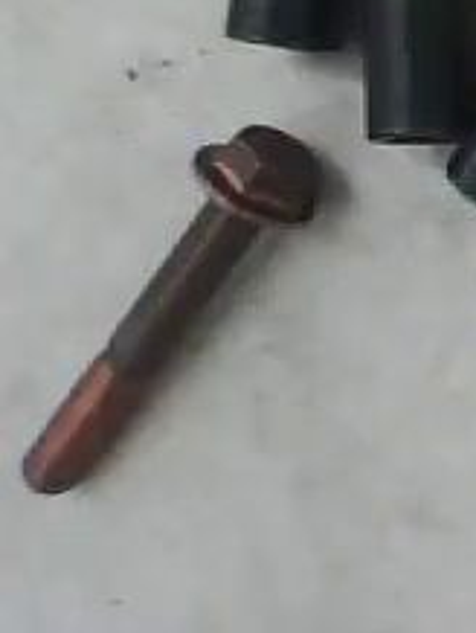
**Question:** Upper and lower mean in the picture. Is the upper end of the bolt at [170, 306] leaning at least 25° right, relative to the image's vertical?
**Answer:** yes

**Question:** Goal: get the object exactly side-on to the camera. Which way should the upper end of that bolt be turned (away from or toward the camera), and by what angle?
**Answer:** turn it 31° away from the camera

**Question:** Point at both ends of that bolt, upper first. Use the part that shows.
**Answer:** [288, 136] and [42, 493]

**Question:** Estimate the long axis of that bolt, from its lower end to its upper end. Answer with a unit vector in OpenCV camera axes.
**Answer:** [0.45, -0.74, -0.50]

